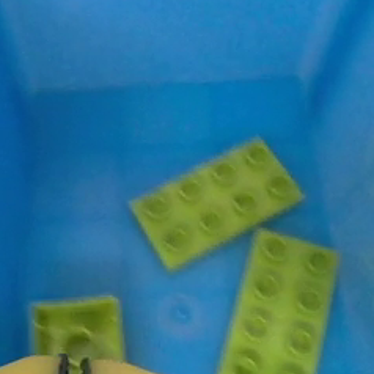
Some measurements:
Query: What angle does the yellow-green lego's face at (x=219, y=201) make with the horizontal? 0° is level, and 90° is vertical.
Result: 3 degrees
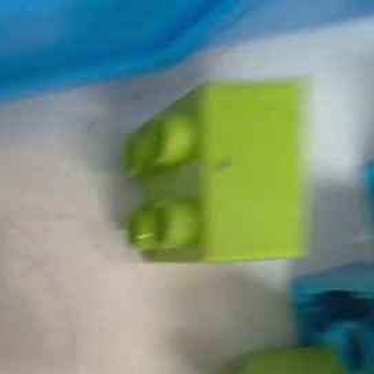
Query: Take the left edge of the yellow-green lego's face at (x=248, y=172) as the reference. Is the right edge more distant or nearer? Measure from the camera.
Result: more distant
